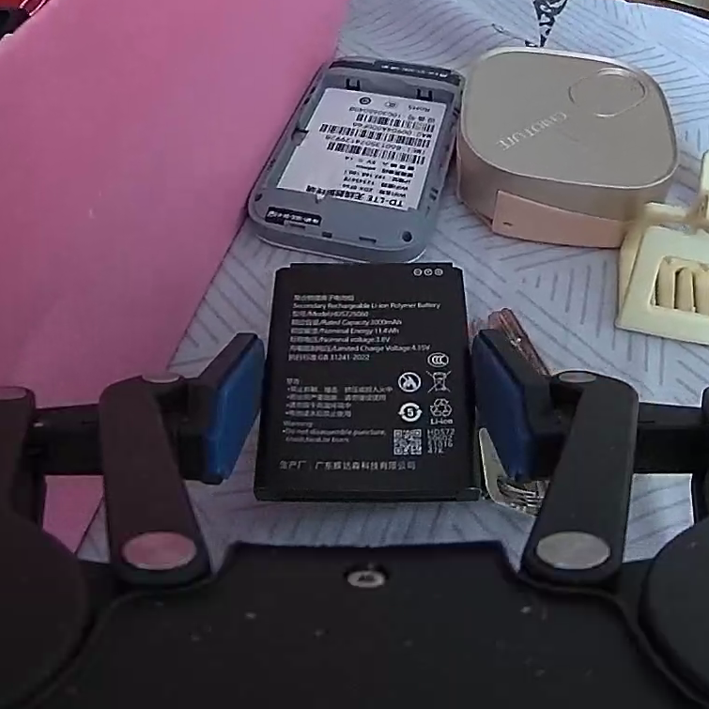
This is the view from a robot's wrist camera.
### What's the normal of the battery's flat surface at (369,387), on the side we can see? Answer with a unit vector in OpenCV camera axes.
x=-0.05, y=-0.45, z=-0.89

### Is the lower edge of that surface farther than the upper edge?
nope

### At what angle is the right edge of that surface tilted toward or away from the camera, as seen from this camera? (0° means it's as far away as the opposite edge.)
2 degrees toward

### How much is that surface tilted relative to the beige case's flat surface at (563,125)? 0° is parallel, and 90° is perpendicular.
5 degrees

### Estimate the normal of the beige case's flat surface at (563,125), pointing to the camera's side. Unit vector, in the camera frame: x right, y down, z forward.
x=-0.03, y=-0.53, z=-0.85

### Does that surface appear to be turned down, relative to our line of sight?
nope

